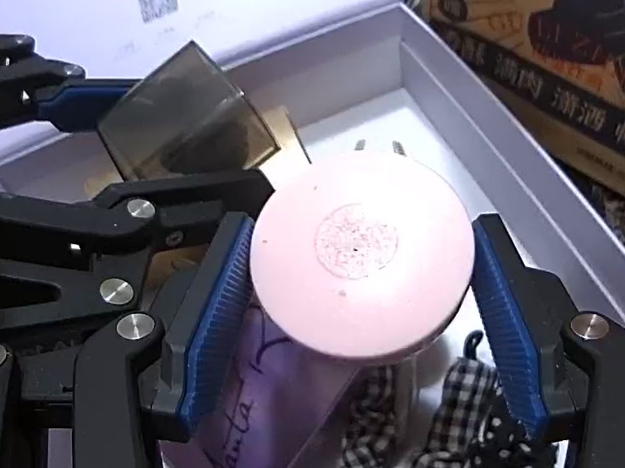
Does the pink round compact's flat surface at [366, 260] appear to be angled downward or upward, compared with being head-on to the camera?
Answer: upward
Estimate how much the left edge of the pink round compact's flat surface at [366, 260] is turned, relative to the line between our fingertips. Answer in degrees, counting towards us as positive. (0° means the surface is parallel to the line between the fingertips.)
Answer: -7
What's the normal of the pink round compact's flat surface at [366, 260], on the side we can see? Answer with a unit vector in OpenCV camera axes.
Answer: (-0.21, -0.36, -0.91)
